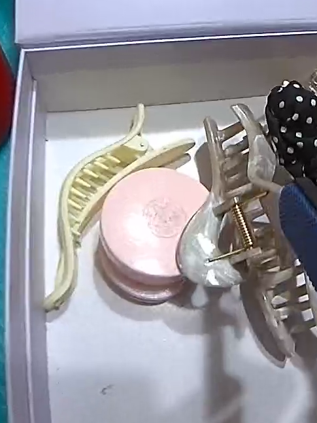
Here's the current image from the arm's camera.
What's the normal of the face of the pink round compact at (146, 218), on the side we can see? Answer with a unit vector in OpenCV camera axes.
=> [0.13, -0.36, -0.92]
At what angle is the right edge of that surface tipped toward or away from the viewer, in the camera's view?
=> 6 deg away
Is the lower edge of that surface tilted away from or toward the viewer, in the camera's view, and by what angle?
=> 20 deg toward
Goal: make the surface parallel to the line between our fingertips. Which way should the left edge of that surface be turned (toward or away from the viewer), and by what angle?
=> turn it 1 deg away from the viewer
